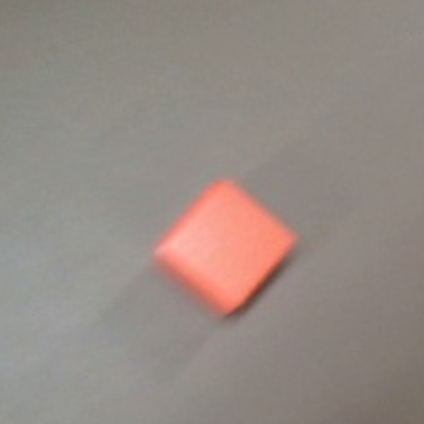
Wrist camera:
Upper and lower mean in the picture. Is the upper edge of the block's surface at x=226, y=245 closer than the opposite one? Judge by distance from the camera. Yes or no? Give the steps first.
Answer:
Normal (right, down, forward): x=0.09, y=-0.19, z=-0.98
Result: no
